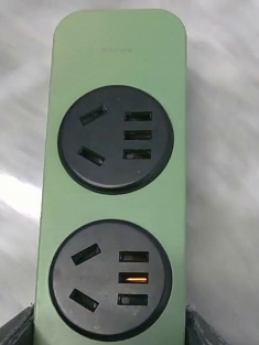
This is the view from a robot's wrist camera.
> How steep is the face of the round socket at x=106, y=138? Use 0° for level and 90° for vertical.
9 deg
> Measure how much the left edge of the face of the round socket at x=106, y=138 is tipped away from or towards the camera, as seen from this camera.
away from the camera by 5 deg
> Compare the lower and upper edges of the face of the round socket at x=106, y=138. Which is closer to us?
the lower edge
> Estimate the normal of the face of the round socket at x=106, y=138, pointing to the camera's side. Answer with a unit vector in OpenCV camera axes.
x=-0.03, y=-0.39, z=-0.92
